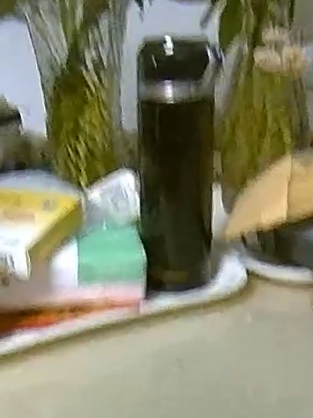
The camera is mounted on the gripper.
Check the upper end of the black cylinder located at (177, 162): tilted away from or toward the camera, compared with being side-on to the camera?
toward
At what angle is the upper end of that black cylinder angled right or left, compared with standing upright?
1 degree right
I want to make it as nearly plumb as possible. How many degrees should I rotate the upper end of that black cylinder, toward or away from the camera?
turn it 1 degree toward the camera
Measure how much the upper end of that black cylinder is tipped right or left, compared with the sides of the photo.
1 degree left
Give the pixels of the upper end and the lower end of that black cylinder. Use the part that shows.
(176, 36) and (179, 290)
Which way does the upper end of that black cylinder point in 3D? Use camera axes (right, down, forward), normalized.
(-0.03, -0.96, -0.29)
